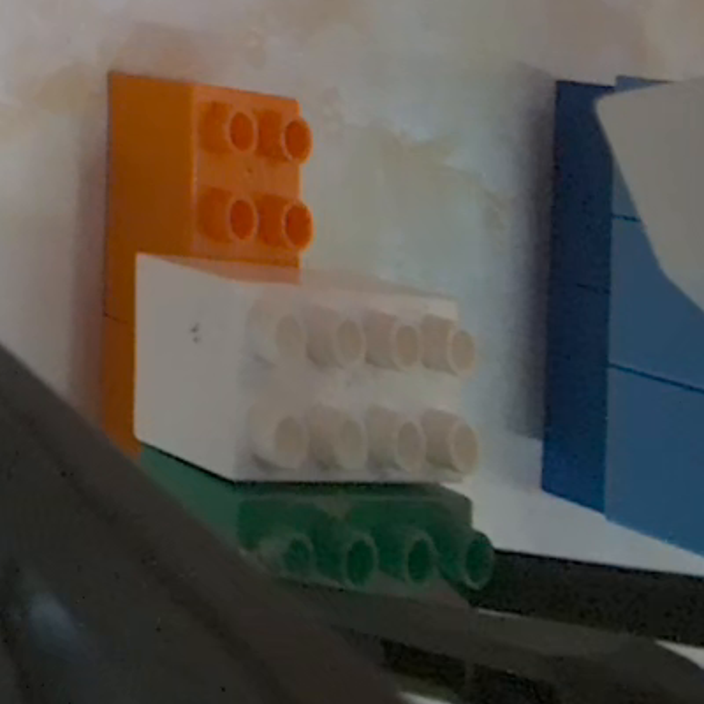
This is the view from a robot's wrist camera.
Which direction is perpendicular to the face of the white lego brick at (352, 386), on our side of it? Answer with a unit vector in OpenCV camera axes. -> [0.76, 0.13, -0.63]
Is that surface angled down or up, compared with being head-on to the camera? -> down
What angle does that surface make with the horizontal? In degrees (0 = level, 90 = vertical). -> 9°
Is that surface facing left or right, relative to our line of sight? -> right
